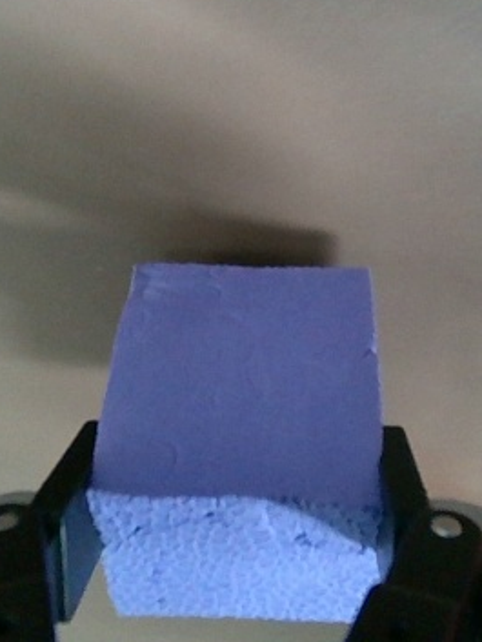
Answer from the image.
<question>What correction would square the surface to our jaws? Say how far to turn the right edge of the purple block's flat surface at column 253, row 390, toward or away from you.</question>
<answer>turn it 3° toward me</answer>
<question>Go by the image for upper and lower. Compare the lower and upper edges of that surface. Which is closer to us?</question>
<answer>lower</answer>
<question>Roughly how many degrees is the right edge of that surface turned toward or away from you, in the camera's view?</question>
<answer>0°</answer>
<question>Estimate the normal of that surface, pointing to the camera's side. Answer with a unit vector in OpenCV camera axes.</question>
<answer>(-0.02, -0.62, -0.79)</answer>
